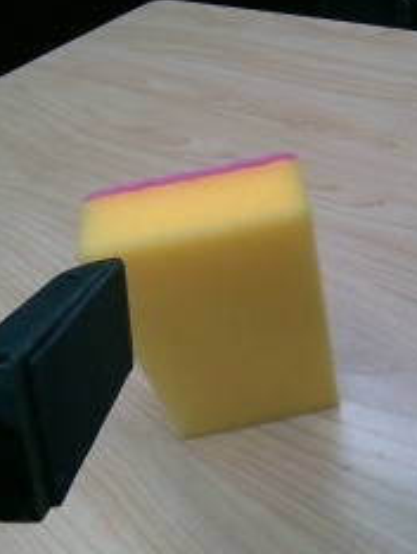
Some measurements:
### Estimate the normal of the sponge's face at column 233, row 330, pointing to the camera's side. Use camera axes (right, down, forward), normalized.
(0.04, 0.69, -0.73)

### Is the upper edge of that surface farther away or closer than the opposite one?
closer

